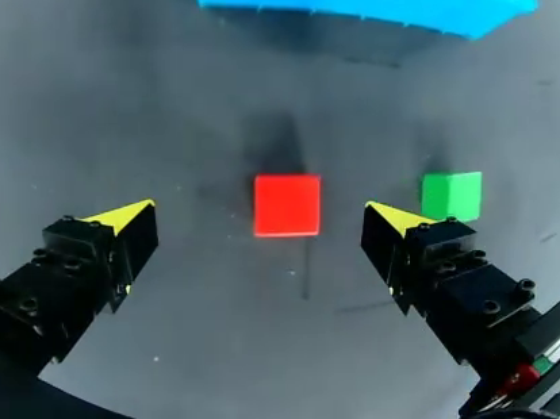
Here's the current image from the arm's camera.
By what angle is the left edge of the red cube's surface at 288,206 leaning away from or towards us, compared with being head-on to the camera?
7 degrees towards us.
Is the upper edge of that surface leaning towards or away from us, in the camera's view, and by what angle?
9 degrees towards us.
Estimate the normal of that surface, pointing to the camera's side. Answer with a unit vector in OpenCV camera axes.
[0.09, 0.16, -0.98]
